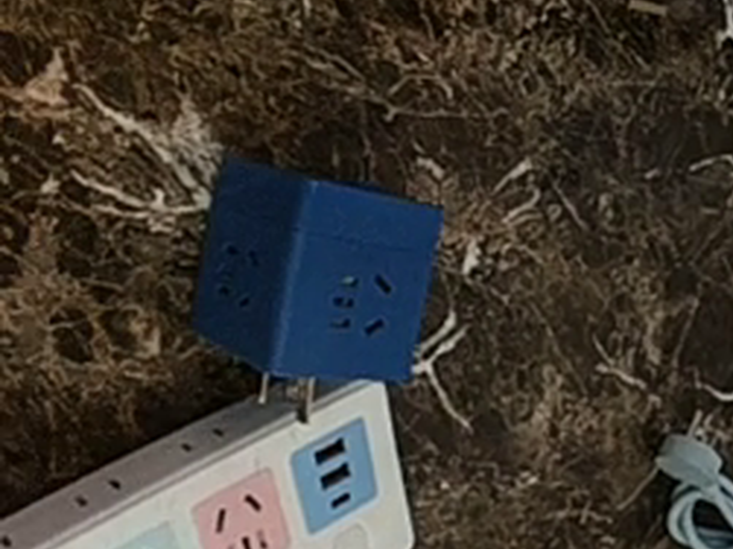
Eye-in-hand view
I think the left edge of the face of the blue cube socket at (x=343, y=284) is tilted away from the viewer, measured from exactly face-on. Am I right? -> No.
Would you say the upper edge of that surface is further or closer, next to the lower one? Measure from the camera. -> Closer.
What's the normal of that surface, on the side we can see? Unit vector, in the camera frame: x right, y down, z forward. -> (0.59, 0.20, -0.78)
